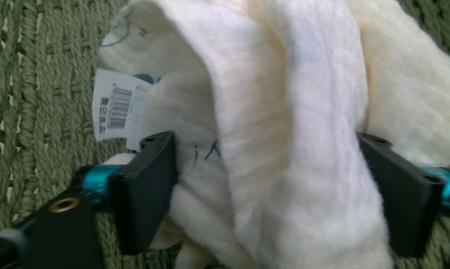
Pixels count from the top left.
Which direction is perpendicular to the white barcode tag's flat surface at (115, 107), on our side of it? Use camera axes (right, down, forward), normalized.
x=-0.05, y=-0.15, z=-0.99

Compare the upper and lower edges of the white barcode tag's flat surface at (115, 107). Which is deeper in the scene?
upper

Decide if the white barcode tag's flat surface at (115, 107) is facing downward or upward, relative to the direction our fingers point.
up

